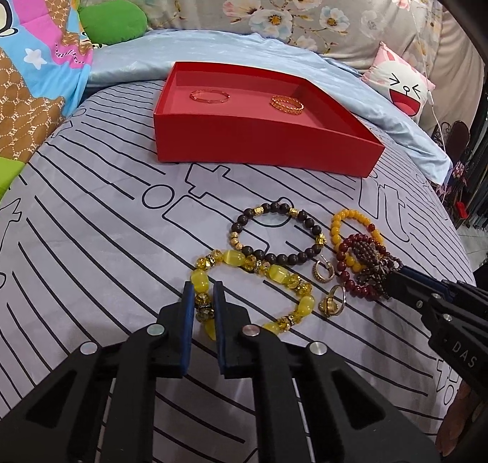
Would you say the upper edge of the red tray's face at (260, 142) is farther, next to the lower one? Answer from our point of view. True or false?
false
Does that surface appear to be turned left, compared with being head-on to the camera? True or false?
false
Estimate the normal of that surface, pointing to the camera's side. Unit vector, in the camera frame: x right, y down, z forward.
(0.14, 0.84, -0.53)
